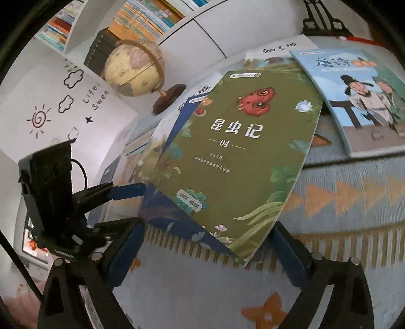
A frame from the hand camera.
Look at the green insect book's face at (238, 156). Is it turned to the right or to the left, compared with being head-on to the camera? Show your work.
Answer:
Normal (right, down, forward): (-0.55, -0.46, -0.70)
Result: Left
